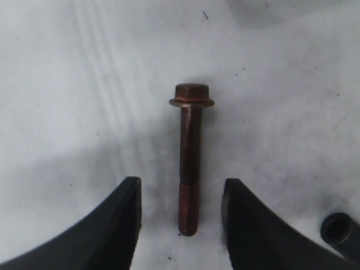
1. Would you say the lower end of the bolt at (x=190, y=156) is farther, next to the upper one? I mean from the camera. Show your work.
Ends: lower (x=187, y=236); upper (x=192, y=83)
Axis, upper to lower (right, down, forward): [-0.02, 0.98, 0.21]
Result: yes
